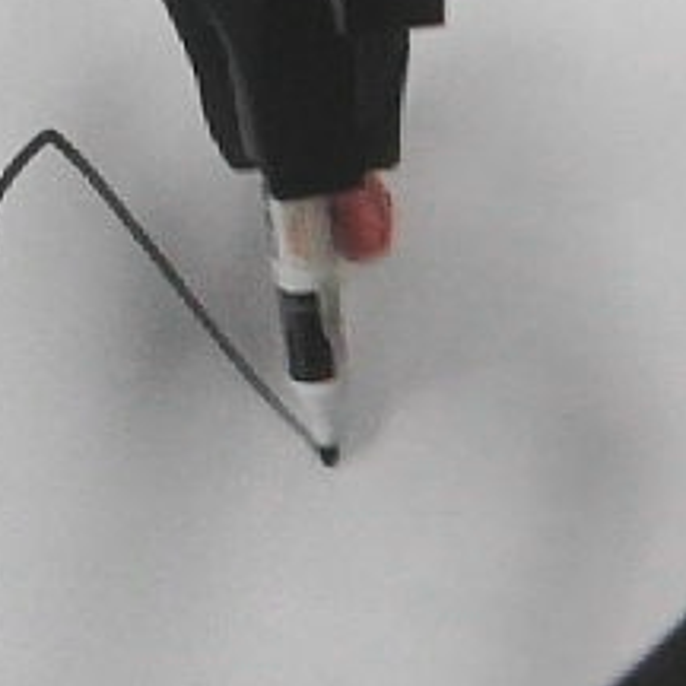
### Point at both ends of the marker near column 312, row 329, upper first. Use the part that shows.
column 297, row 195 and column 327, row 466

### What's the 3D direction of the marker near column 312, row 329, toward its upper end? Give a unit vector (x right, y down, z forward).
[-0.08, -0.73, -0.68]

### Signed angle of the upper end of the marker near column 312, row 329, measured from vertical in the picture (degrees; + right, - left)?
-6

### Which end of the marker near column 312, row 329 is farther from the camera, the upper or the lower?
Lower.

